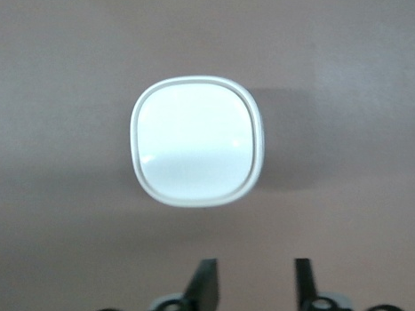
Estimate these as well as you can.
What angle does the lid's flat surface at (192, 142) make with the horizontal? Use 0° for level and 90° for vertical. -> 2°
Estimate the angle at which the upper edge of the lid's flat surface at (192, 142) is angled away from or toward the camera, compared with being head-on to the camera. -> 6° toward the camera
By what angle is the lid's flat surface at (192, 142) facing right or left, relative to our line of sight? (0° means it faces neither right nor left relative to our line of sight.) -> 16° left
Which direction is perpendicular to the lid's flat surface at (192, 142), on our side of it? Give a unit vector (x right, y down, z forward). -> (-0.23, 0.14, -0.96)
